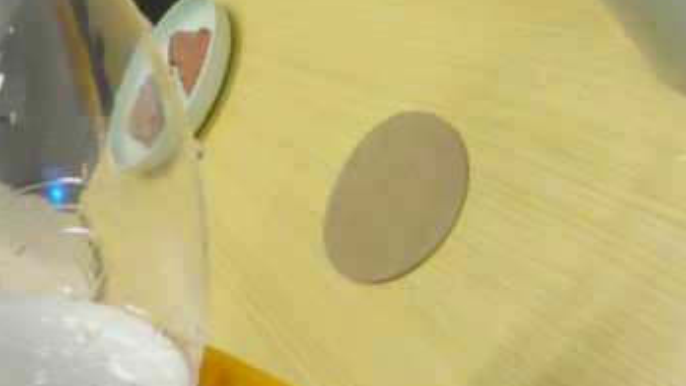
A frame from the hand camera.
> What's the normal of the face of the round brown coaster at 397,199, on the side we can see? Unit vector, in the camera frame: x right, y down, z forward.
[-0.70, -0.37, -0.61]
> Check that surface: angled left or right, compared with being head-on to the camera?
left
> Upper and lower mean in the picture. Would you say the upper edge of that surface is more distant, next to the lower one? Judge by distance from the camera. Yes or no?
yes
